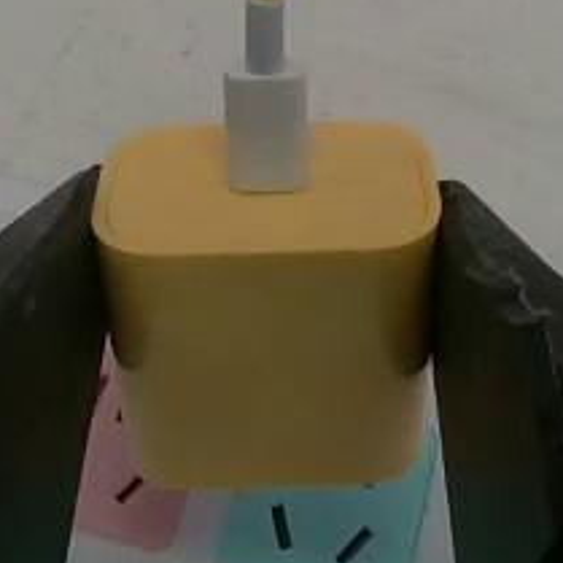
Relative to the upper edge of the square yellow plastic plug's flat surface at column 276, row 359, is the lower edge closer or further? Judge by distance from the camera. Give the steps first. Normal (right, down, forward): (-0.02, 0.66, -0.75)
Result: further
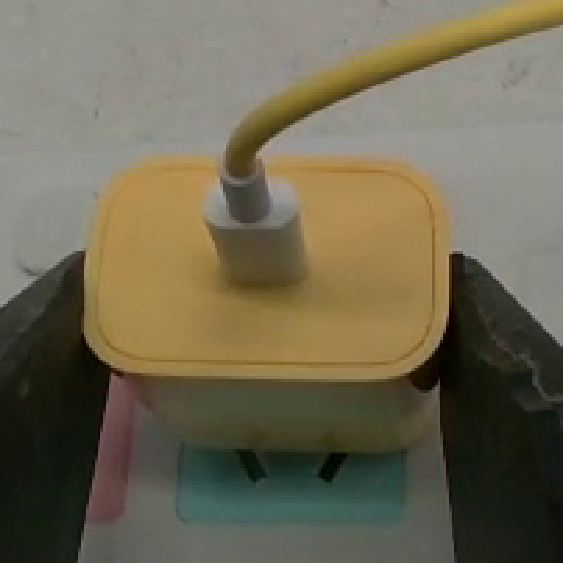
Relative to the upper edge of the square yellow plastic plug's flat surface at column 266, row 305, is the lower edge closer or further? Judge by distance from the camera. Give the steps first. Normal (right, down, forward): (-0.08, -0.41, -0.91)
Result: closer
